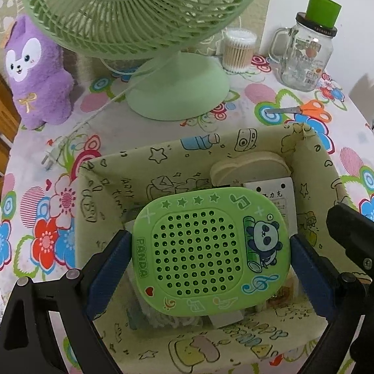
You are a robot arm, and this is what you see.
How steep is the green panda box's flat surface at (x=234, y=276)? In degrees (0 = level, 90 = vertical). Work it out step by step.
Normal (right, down, forward): (-0.11, -0.35, -0.93)
Up: (-0.06, -0.40, -0.91)
Result: 4 degrees.
